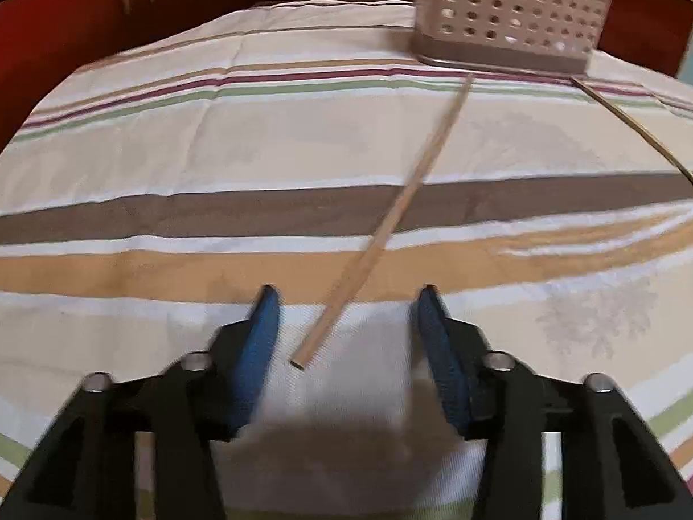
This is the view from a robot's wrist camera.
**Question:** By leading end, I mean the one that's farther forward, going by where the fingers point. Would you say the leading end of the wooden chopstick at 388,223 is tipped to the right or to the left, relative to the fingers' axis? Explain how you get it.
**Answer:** Ends: upper 474,76; lower 297,367
Axis, lower to upper (right, down, forward): (0.48, -0.73, 0.49)
Fingers: (0.00, -0.40, 0.92)
Result: right

